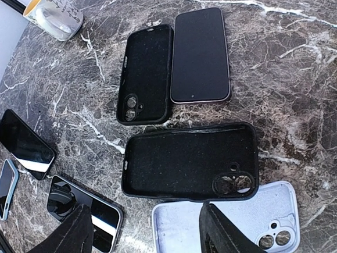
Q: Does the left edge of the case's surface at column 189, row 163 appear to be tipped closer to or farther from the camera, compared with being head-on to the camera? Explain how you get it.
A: Normal (right, down, forward): x=-0.42, y=-0.29, z=-0.86
Result: Farther.
